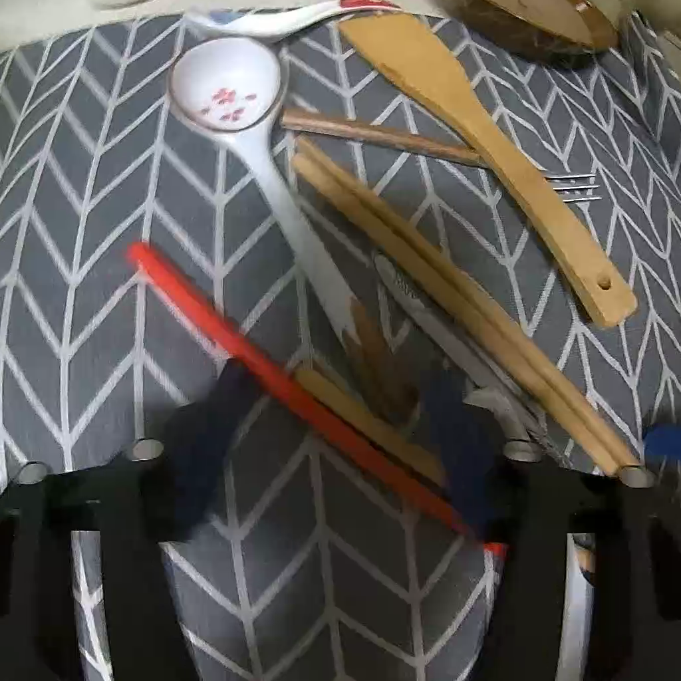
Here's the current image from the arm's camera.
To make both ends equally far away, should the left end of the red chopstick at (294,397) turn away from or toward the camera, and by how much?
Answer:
turn it toward the camera by 3 degrees
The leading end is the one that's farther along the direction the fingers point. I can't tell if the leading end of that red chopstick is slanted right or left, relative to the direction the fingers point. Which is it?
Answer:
left
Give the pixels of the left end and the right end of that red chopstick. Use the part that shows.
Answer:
(133,243) and (470,530)
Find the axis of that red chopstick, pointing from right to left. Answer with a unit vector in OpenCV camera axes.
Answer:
(-0.77, -0.64, 0.05)
